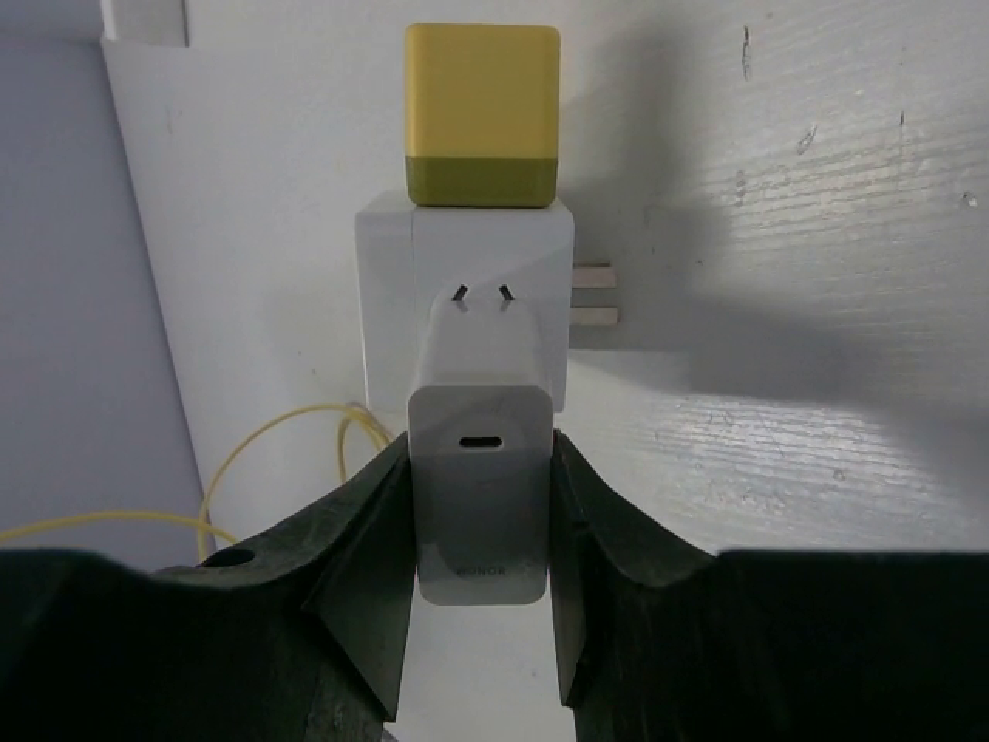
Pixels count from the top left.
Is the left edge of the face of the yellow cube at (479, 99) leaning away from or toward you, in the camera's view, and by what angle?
Away from me by 4 degrees

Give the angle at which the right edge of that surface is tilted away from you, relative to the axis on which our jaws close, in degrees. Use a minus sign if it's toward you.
-1

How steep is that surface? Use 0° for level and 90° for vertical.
48 degrees

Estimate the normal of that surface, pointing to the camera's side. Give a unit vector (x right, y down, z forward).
[-0.05, 0.19, -0.98]

